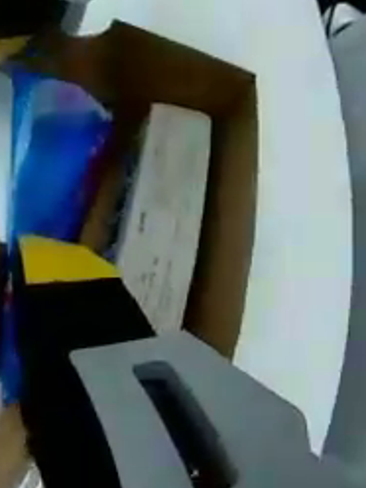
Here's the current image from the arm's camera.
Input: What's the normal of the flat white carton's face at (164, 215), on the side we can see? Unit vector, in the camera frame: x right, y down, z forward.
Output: x=0.40, y=-0.23, z=-0.88
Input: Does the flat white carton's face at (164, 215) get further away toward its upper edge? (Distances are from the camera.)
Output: Yes.
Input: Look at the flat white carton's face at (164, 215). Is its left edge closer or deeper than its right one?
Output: Closer.
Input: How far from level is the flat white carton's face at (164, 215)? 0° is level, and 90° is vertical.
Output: 3 degrees.
